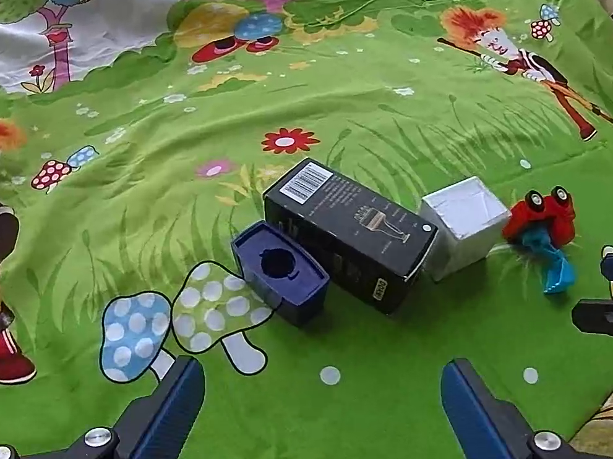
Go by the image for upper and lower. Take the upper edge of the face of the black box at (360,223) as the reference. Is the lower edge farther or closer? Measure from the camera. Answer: Closer.
